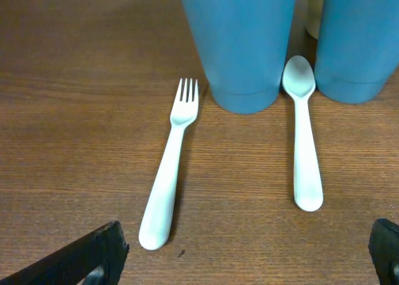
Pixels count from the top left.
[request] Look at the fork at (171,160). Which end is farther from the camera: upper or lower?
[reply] the upper end
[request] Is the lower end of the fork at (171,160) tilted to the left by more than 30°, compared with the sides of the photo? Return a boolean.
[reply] false
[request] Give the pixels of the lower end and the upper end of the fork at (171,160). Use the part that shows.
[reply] (148,249) and (192,79)
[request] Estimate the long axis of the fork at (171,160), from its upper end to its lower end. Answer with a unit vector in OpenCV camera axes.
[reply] [-0.16, 0.83, -0.53]
